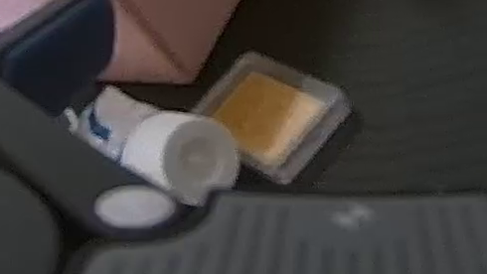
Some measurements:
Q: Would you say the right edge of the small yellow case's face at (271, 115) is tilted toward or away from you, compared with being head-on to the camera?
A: Toward
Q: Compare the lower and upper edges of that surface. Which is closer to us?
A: Lower
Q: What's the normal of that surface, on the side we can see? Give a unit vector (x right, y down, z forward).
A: x=-0.56, y=-0.53, z=-0.63
